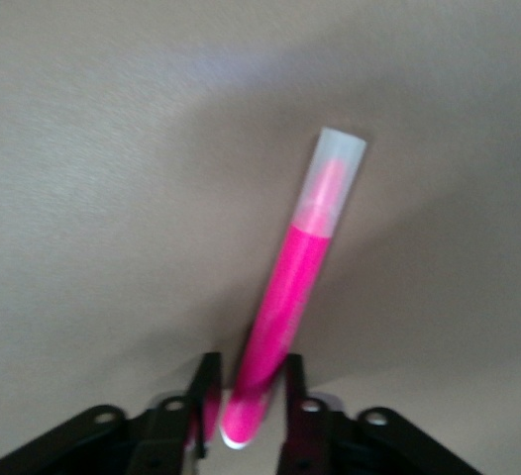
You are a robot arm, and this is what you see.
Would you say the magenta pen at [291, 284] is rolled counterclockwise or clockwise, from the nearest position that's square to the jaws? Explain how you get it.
Ends: lower [231, 447]; upper [346, 134]
Axis, upper to lower (right, down, forward): x=-0.31, y=0.93, z=0.21
Fingers: x=0.04, y=-0.11, z=0.99
Result: Clockwise.

